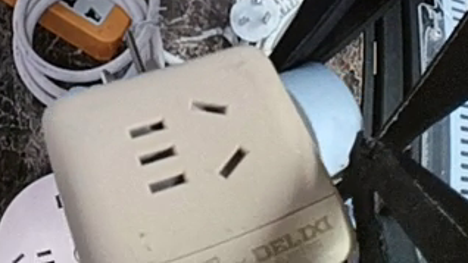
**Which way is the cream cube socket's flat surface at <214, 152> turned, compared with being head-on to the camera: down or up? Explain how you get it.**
Normal (right, down, forward): [0.20, -0.34, -0.92]
Result: Up.

